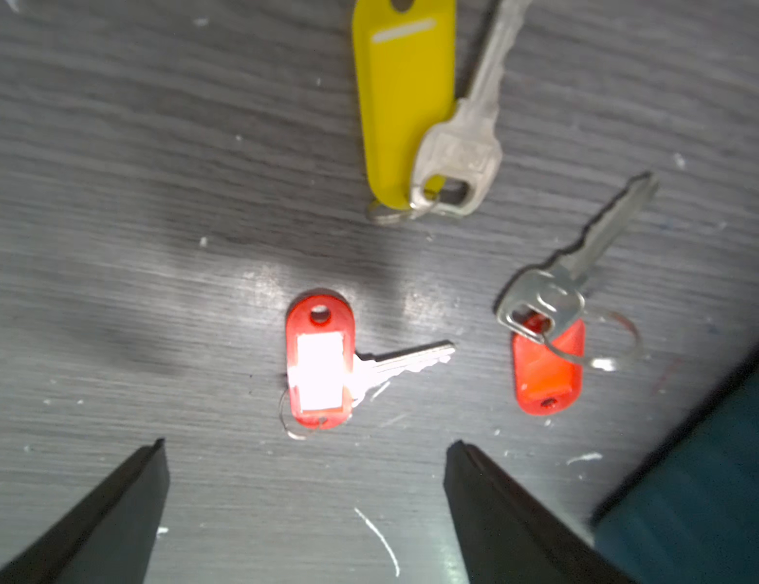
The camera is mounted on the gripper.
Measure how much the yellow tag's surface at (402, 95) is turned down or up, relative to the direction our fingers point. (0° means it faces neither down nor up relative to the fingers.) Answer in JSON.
{"direction": "down", "degrees": 2}

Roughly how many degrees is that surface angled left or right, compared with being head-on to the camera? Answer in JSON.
{"direction": "right", "degrees": 19}

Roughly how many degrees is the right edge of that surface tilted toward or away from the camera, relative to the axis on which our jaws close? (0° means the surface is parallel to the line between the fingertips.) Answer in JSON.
{"direction": "away", "degrees": 4}

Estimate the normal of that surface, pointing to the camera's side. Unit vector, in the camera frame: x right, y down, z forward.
[0.27, 0.50, -0.82]

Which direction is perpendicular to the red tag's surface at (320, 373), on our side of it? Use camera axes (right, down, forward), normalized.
[0.30, 0.44, -0.85]

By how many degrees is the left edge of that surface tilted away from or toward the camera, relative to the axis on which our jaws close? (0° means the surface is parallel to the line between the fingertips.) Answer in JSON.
{"direction": "toward", "degrees": 5}

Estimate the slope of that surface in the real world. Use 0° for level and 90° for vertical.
5°

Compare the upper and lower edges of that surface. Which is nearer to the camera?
upper

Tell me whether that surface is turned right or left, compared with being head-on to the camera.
right

